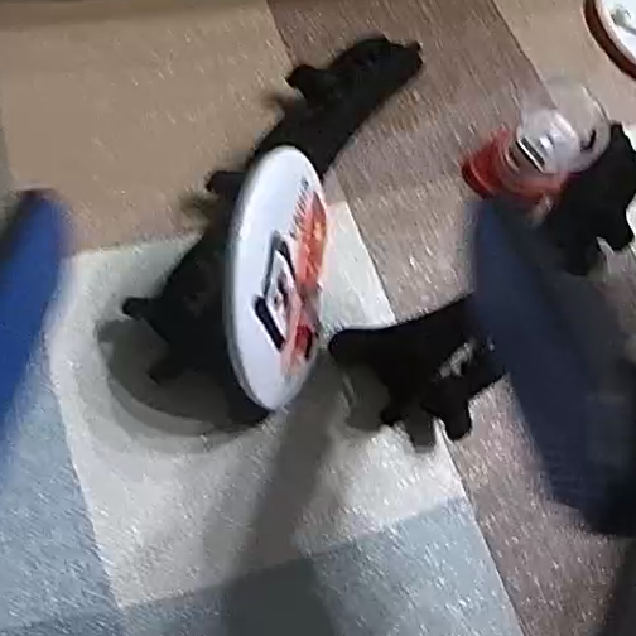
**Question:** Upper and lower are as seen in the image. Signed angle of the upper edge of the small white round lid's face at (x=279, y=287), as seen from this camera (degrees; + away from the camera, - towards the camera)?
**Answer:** -7

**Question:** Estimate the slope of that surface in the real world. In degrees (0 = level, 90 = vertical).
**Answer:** 52 degrees

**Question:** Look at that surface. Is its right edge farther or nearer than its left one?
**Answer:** farther

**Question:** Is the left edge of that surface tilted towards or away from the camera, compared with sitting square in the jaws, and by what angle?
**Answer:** 61 degrees towards the camera

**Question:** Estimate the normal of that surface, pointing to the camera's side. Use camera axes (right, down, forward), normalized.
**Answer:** [0.91, 0.06, -0.41]

